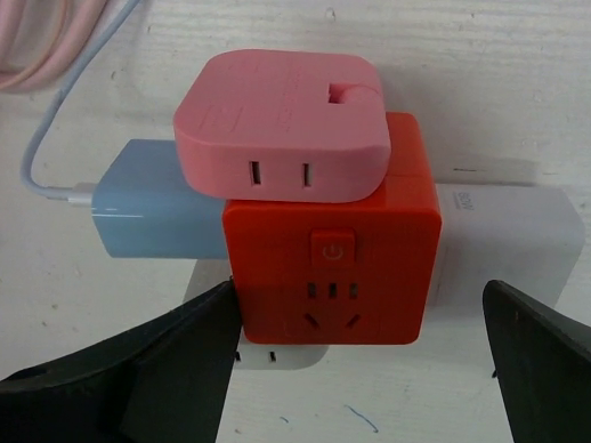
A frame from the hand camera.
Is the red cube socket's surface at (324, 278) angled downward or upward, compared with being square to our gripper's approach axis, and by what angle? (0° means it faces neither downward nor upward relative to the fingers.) up by 11°
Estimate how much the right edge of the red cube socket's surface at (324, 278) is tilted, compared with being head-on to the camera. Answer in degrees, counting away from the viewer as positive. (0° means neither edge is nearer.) -4
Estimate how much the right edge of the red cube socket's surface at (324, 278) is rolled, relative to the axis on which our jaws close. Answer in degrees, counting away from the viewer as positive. 1
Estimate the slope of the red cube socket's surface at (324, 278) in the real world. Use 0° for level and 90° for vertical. 20°
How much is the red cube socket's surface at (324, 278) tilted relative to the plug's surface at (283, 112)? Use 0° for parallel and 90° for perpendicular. 85°
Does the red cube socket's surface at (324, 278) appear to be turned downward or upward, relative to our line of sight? down
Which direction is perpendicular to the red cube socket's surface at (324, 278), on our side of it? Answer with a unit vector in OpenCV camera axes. [-0.11, 0.60, -0.79]
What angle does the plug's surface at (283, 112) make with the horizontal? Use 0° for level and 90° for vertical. 68°
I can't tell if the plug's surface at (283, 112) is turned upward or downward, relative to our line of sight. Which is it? up
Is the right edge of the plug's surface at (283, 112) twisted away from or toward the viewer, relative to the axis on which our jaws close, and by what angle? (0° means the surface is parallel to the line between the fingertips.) away by 4°
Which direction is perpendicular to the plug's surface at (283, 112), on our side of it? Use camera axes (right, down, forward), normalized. [-0.04, -0.75, -0.66]
